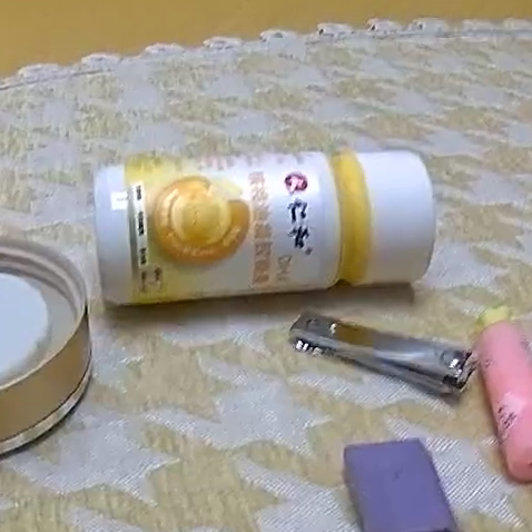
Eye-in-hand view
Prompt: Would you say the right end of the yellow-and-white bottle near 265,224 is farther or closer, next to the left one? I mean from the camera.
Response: farther

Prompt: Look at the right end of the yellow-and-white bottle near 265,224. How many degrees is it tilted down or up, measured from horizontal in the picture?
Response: up by 3 deg

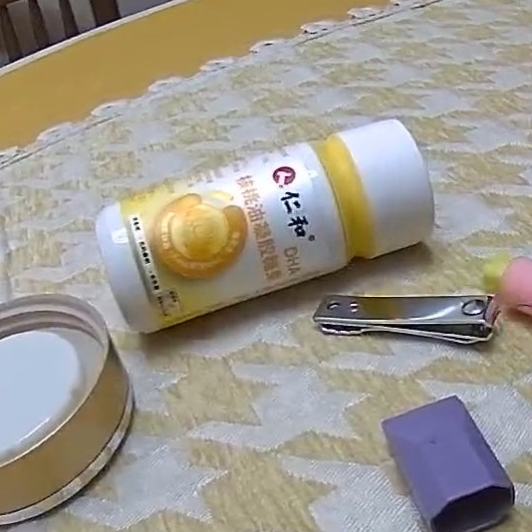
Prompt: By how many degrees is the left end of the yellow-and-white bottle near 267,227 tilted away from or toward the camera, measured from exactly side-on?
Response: toward the camera by 7 deg

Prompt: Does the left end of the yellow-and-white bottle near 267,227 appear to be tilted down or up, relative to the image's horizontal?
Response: down

